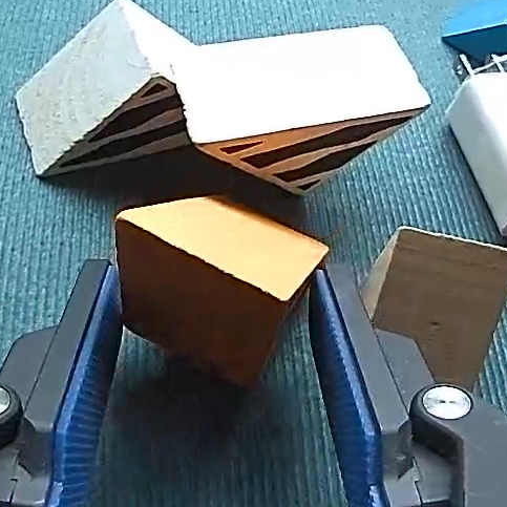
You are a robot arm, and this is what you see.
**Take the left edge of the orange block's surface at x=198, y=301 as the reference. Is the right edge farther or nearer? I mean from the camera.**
nearer

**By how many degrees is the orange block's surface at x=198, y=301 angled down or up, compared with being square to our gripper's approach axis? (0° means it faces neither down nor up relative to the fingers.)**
20 degrees down

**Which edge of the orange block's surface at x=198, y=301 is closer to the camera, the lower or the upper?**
upper

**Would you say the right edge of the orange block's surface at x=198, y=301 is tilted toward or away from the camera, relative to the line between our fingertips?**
toward

